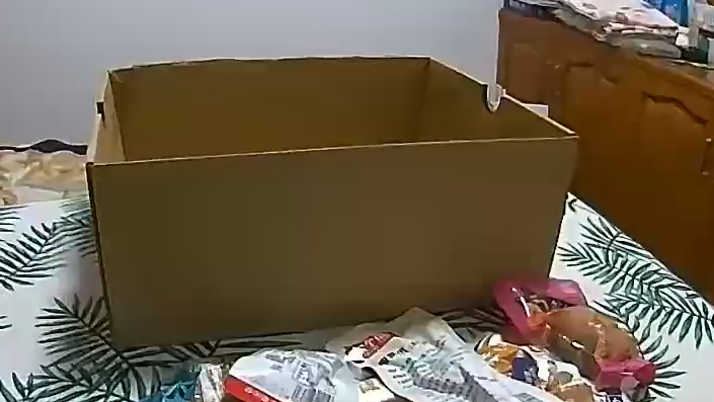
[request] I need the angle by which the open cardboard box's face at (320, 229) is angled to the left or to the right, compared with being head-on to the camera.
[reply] 19° to the right
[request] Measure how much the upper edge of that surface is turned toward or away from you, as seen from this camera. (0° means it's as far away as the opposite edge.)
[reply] 31° toward me
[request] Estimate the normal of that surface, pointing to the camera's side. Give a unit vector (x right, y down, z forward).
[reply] [0.33, 0.46, -0.83]
